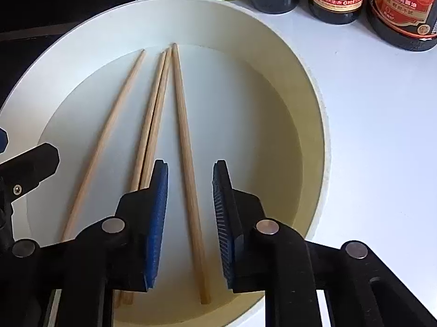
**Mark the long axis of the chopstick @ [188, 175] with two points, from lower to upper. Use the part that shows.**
[203, 304] and [174, 43]

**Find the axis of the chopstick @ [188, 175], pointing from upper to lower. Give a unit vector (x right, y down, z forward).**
[0.15, 0.93, -0.33]

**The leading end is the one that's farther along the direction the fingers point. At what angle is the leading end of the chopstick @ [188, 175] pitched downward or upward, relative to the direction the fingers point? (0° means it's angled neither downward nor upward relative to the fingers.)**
upward by 43 degrees

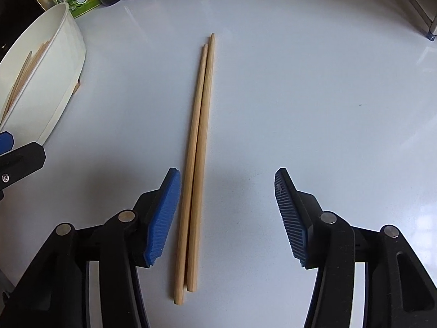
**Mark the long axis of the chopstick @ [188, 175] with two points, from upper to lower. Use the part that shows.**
[206, 44] and [179, 304]

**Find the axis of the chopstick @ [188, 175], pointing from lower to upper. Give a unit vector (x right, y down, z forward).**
[0.07, -0.96, 0.25]

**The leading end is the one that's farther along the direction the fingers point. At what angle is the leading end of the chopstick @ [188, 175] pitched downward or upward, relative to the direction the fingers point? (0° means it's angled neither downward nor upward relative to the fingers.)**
upward by 50 degrees

